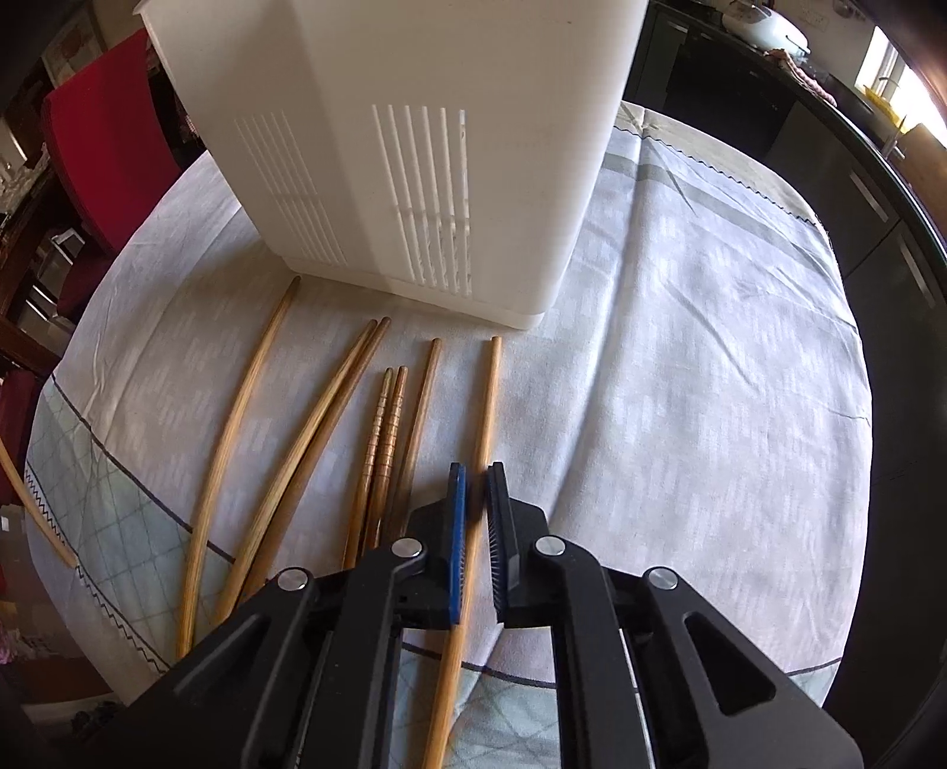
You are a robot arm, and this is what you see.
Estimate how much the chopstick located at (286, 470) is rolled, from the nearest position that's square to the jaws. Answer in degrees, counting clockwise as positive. 30
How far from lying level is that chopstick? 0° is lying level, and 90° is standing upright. 0 deg
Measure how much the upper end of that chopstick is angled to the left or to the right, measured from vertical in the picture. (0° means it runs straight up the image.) to the right by 27 deg
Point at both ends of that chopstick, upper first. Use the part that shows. (375, 320) and (217, 626)
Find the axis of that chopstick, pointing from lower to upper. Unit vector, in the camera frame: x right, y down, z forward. x=0.43, y=-0.84, z=0.33
